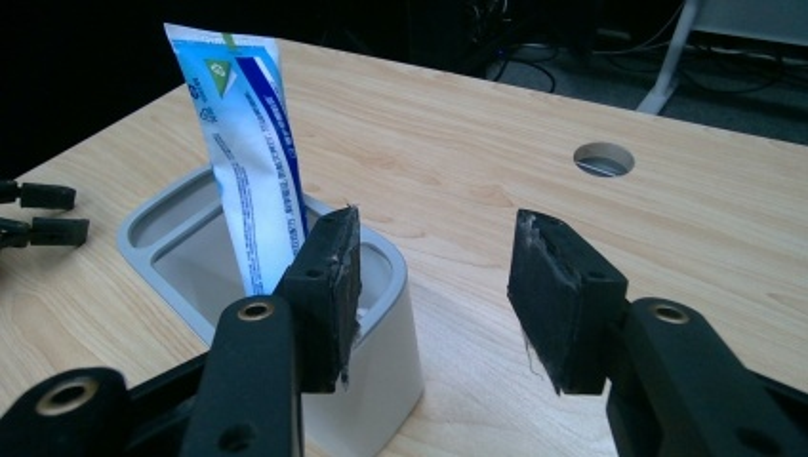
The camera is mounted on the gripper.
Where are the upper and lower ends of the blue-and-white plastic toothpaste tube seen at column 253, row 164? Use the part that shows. column 222, row 21 and column 280, row 289
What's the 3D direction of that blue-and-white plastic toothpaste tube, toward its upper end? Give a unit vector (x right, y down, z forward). [-0.13, -0.96, -0.24]
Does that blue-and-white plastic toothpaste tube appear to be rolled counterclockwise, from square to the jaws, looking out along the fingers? Yes
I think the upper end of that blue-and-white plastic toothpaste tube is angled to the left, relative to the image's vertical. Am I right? Yes
